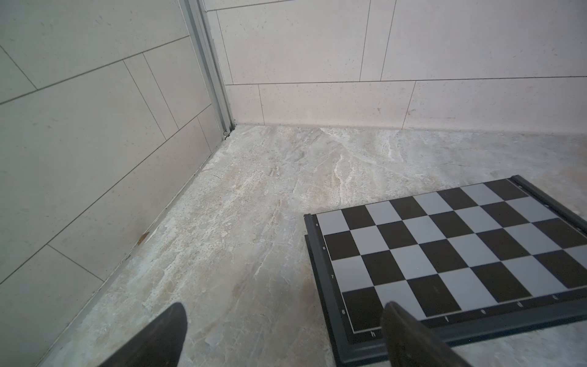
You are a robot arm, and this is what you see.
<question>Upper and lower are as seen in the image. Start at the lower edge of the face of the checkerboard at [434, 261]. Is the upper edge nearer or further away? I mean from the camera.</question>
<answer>Further away.</answer>
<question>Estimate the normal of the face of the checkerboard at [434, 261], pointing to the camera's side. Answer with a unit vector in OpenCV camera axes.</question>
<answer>(-0.10, -0.75, -0.66)</answer>
